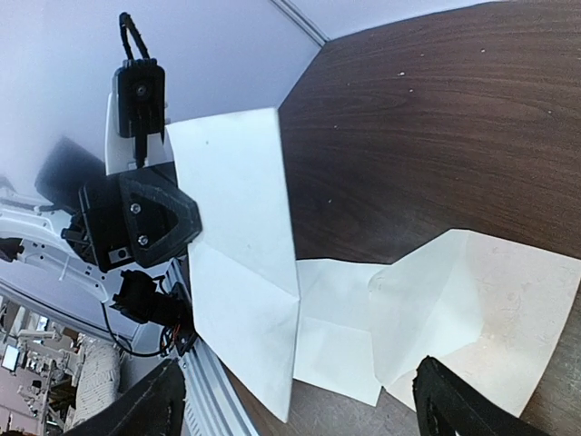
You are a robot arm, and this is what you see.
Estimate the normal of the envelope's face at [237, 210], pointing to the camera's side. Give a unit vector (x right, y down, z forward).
(-0.75, 0.27, -0.61)
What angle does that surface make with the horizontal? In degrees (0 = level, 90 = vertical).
42°
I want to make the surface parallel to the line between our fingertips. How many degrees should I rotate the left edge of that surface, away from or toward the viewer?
Turn it 48° toward the viewer
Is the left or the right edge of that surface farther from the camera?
Left
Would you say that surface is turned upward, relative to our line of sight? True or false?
False
